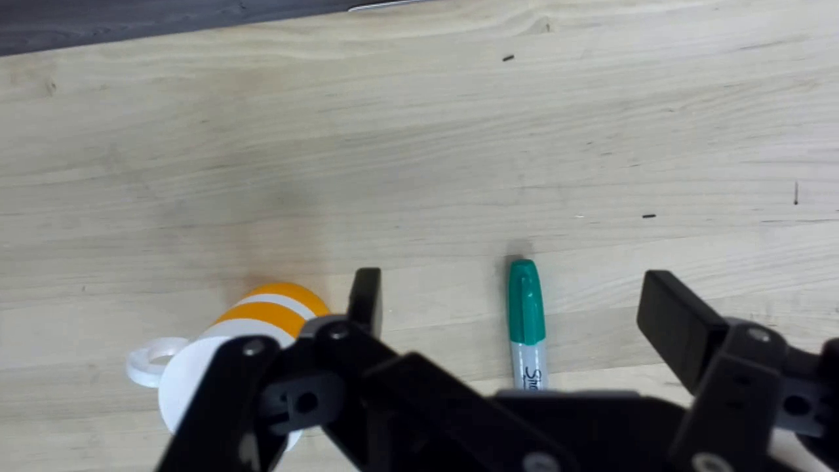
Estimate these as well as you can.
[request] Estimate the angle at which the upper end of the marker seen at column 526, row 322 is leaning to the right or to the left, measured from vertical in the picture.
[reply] 4° to the left
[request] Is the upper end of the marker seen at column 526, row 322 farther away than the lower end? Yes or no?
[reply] no
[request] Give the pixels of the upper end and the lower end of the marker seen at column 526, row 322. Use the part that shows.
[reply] column 522, row 259 and column 531, row 389
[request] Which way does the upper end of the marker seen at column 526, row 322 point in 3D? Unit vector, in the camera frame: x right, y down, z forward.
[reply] (-0.12, -0.96, -0.24)
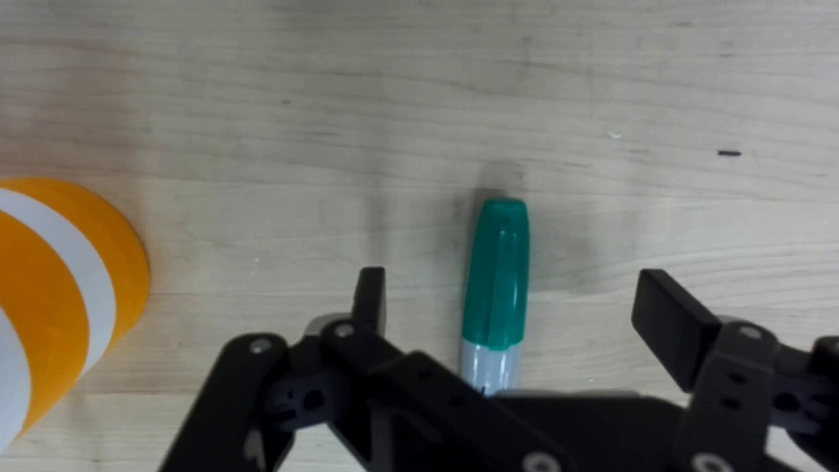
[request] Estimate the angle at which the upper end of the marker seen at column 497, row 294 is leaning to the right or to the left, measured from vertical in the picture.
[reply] 5° to the right
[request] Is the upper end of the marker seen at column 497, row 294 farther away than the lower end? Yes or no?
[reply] no
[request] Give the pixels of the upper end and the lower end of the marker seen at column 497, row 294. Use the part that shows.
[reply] column 506, row 198 and column 487, row 395
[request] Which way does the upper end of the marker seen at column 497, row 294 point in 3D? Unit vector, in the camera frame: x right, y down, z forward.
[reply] (0.04, -0.96, -0.26)
